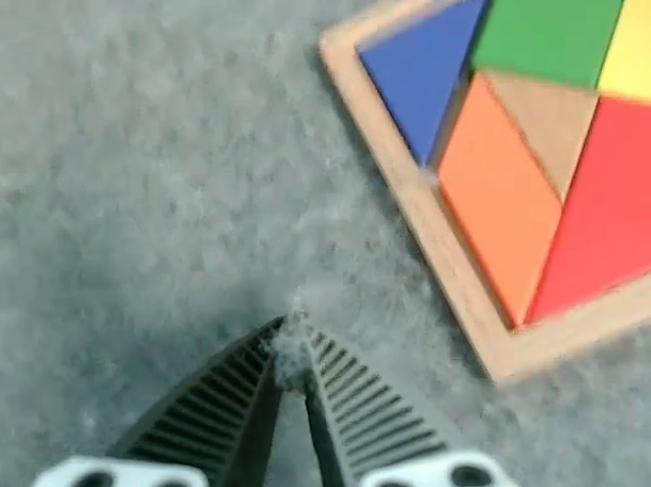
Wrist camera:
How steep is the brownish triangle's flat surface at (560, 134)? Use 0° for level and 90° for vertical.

4°

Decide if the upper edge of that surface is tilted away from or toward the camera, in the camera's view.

Away

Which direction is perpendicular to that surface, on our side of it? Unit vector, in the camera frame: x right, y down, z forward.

x=-0.28, y=-0.29, z=-0.91

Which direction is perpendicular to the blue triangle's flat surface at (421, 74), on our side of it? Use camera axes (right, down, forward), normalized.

x=-0.21, y=-0.29, z=-0.93

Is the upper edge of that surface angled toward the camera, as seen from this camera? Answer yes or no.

No

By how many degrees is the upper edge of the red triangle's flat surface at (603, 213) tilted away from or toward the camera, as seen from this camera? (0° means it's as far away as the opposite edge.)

Away by 19°

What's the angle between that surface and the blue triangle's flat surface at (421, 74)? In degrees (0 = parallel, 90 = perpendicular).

2°

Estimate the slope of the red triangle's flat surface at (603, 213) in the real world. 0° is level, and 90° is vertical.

0°

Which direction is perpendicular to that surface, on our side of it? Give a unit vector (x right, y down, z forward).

x=-0.22, y=-0.26, z=-0.94

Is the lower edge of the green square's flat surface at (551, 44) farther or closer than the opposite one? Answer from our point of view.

Closer

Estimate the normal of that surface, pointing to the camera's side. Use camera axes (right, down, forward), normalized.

x=-0.20, y=-0.28, z=-0.94

